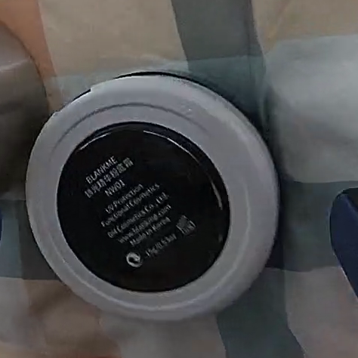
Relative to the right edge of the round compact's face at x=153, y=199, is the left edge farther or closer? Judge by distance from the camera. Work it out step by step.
Normal (right, down, forward): (-0.18, 0.34, -0.93)
Result: farther

